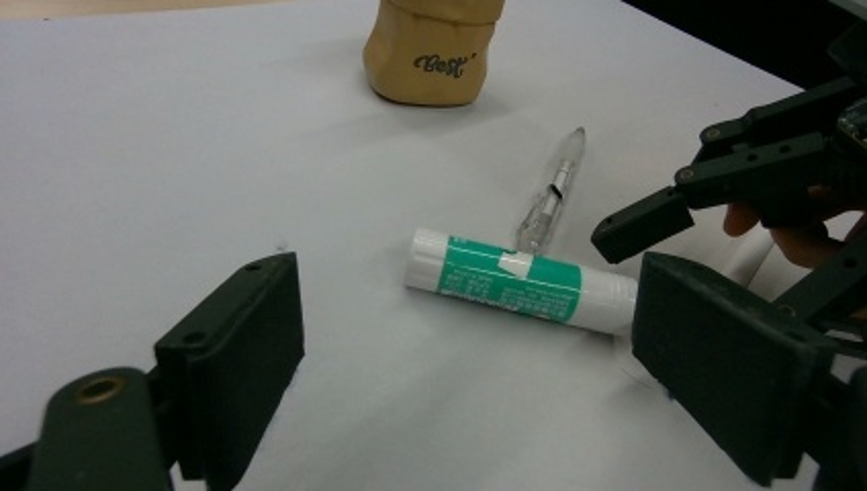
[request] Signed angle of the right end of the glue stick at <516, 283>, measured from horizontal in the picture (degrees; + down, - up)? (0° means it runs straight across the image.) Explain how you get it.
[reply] Ends: right <633, 312>; left <409, 256>
Result: 14
